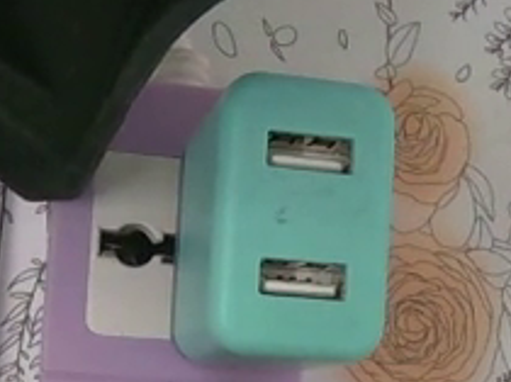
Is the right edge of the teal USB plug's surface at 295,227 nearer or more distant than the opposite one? More distant.
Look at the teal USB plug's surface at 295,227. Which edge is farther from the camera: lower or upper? Upper.
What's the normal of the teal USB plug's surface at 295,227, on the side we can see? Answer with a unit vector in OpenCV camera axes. [0.24, -0.19, -0.95]
